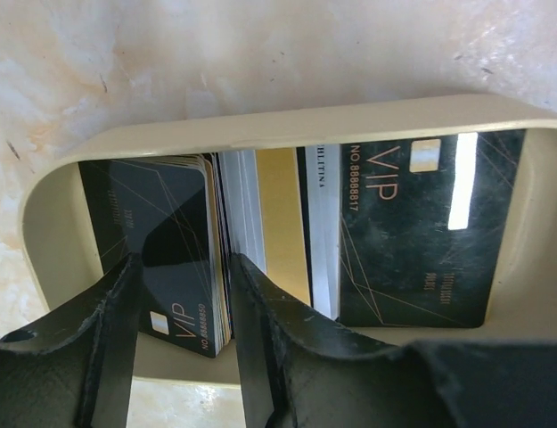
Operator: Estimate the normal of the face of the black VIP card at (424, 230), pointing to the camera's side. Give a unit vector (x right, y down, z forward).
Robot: [0.04, 0.46, -0.89]
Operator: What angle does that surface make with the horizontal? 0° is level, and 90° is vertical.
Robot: 3 degrees
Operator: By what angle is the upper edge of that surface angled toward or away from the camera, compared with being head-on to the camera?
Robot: 31 degrees toward
